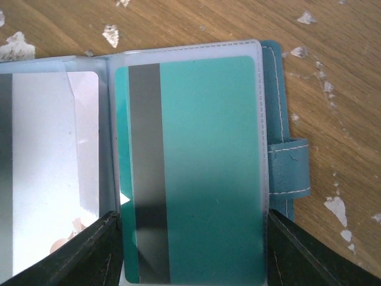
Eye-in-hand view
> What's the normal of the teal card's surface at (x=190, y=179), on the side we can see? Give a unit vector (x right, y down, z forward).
(-0.10, -0.01, -1.00)
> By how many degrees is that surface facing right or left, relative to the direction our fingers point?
6 deg left
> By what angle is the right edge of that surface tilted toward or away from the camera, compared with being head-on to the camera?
6 deg toward
